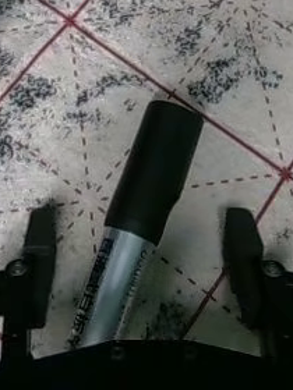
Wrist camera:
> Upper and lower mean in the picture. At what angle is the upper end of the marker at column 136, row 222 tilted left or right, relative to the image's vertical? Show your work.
Ends: upper column 181, row 105; lower column 85, row 353
Result: 21° right
